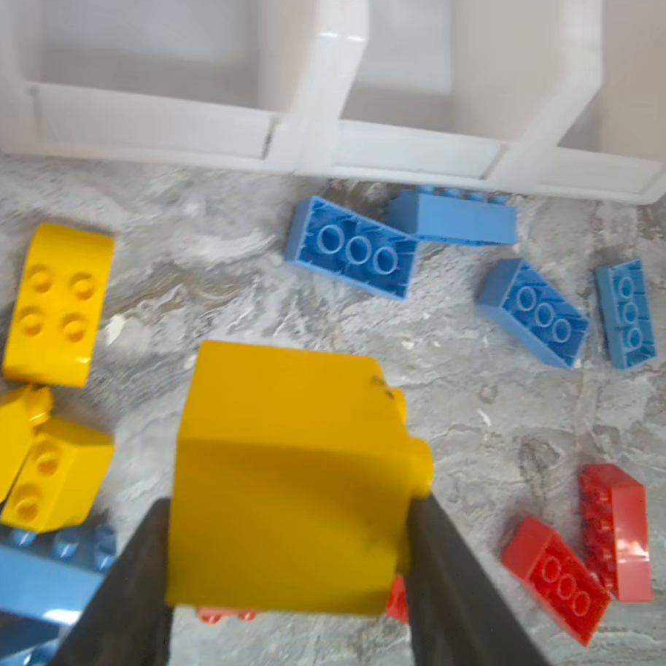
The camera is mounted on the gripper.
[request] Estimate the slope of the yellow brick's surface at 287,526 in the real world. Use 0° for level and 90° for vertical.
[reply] 21 degrees.
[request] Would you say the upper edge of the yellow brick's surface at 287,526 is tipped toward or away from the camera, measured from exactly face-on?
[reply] Toward the camera.
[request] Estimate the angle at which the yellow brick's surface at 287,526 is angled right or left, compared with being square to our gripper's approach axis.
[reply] 1 degree right.
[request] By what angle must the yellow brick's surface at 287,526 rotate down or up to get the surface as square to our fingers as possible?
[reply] Turn it 17 degrees down.
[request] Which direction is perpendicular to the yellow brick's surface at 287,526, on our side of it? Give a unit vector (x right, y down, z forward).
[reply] (0.12, 0.34, -0.93)
